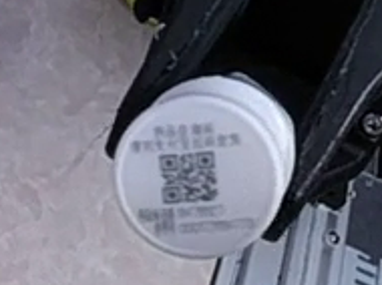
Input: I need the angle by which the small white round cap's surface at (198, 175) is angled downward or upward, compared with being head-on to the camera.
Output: downward by 10°
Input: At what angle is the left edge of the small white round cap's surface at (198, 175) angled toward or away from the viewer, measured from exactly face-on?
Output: away from the viewer by 7°
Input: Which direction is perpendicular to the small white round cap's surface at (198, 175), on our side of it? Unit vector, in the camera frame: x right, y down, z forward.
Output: [-0.13, 0.13, -0.98]
